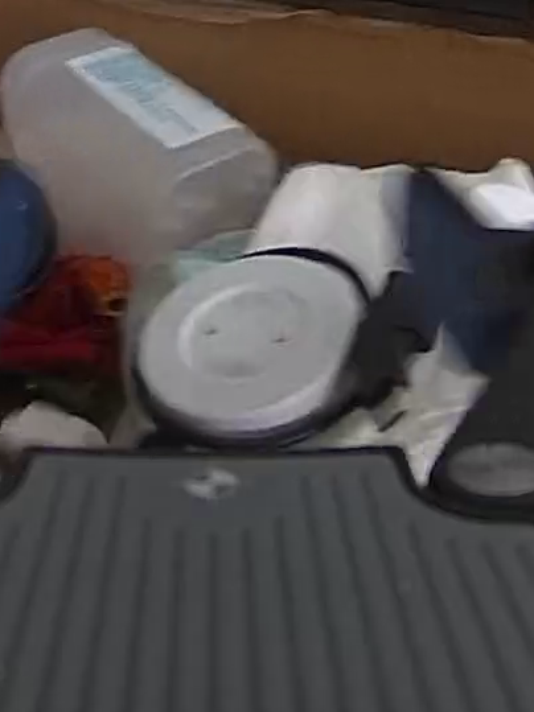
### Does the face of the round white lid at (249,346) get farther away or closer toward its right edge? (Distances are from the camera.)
closer

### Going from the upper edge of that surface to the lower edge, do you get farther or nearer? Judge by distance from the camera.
nearer

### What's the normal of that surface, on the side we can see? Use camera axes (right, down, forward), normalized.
[-0.21, -0.61, -0.77]

